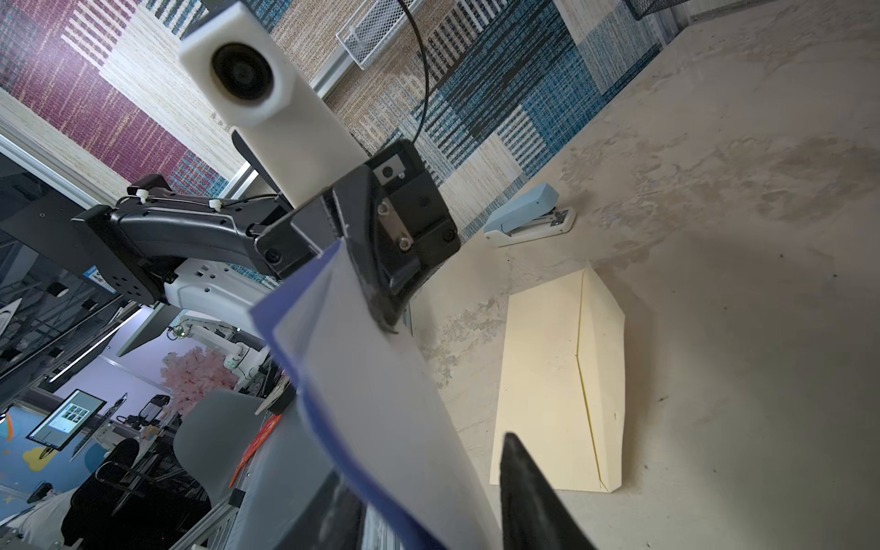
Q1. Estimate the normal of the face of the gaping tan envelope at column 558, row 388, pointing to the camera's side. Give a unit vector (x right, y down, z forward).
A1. x=-0.68, y=-0.61, z=-0.41

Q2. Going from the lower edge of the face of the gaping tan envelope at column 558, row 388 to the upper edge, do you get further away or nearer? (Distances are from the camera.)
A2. Further away.

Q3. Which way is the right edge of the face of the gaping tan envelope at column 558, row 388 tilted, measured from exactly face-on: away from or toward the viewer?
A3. Toward.

